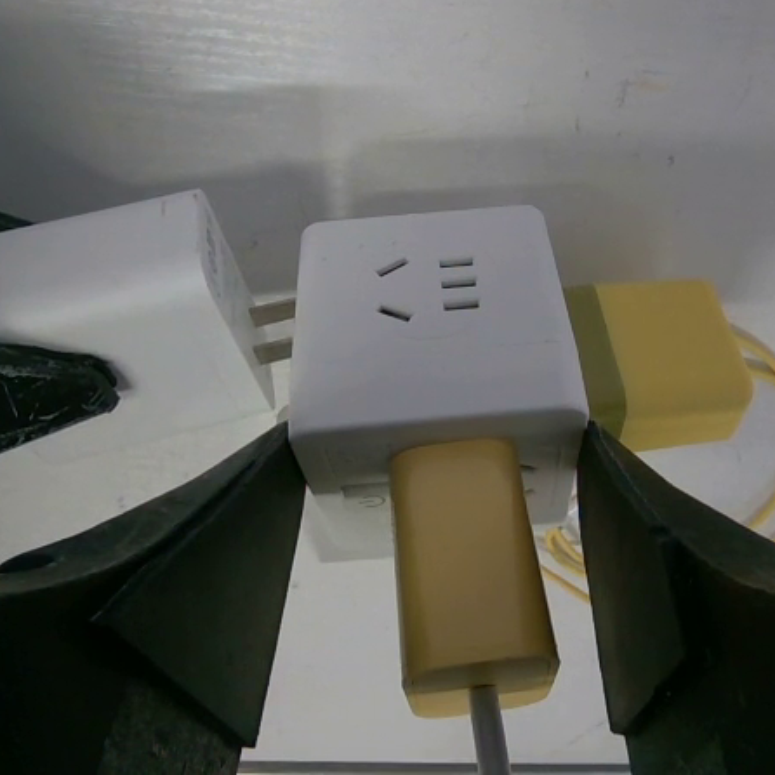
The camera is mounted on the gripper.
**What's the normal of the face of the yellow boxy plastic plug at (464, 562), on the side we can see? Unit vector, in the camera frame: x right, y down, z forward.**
(-0.15, -0.48, -0.86)

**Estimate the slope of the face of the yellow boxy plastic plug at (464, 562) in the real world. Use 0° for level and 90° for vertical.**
64°.

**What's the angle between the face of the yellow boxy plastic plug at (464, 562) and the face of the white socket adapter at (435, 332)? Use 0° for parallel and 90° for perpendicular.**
4°.

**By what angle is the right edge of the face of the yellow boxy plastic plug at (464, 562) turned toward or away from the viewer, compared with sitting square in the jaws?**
Toward the viewer by 3°.

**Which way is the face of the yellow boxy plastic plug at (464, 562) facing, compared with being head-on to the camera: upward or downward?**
Upward.

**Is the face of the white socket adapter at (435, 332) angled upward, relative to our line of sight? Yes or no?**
Yes.

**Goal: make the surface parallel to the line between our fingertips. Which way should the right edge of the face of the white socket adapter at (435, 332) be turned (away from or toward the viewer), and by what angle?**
Turn it away from the viewer by 1°.

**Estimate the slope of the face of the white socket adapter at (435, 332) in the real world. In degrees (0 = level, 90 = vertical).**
67°.

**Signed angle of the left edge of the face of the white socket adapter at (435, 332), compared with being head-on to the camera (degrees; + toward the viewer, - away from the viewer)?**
-5

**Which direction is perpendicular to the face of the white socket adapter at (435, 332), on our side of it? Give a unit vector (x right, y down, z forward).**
(-0.12, -0.53, -0.84)

